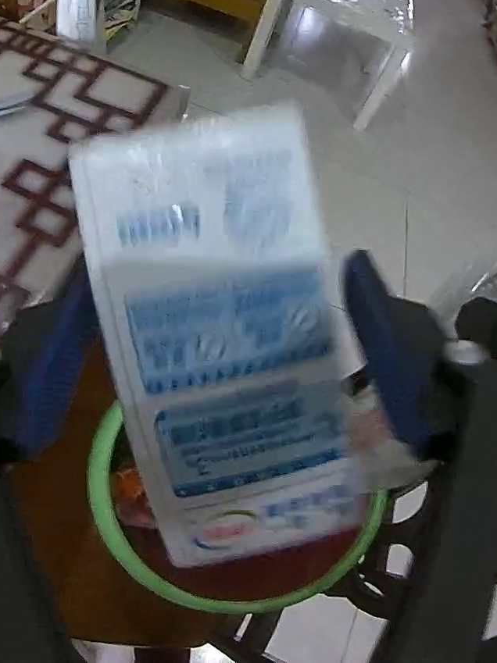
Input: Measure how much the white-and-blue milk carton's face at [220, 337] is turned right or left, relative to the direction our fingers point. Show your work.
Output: Normal (right, down, forward): [0.20, 0.26, -0.95]
Fingers: [-0.05, -0.62, 0.78]
Result: right by 8°
